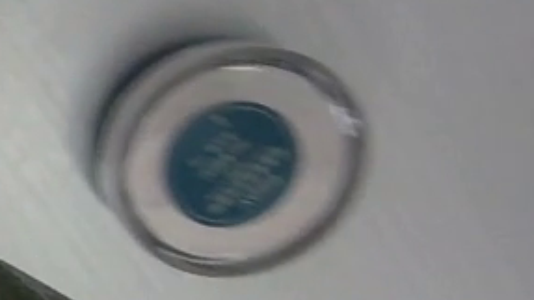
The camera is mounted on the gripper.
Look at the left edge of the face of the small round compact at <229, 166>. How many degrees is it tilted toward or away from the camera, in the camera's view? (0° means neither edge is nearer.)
Toward by 22°
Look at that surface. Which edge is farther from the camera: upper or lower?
Lower
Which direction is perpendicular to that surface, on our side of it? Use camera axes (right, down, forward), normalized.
(0.39, 0.25, -0.89)
